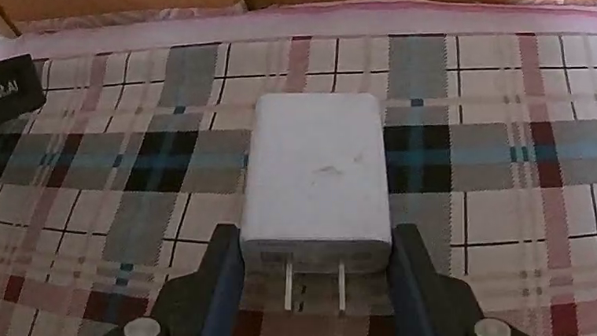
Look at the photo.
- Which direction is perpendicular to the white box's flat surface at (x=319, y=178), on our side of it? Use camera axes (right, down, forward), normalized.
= [-0.05, -0.67, -0.74]
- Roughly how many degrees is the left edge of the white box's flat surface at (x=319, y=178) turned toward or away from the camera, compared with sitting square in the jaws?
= Away from the camera by 2 deg.
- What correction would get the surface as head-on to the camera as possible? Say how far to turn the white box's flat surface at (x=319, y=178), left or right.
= Turn it right by 2 deg.
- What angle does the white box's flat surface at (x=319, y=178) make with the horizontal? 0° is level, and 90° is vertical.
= 11 deg.
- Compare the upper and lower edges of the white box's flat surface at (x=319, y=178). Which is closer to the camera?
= The lower edge.
